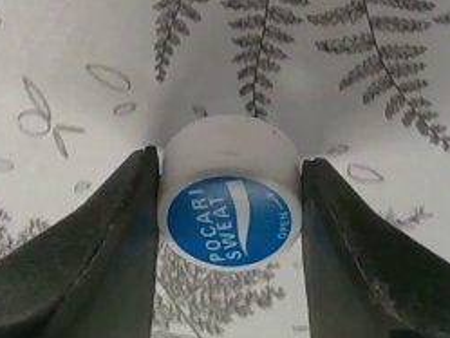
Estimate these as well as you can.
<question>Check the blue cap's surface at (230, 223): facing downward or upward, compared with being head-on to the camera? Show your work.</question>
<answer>Normal (right, down, forward): (-0.03, 0.61, -0.79)
Result: Down</answer>
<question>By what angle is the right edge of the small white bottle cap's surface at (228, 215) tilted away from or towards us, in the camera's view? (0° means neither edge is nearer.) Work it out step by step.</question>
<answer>Normal (right, down, forward): (-0.03, 0.60, -0.80)
Result: 2 deg towards</answer>
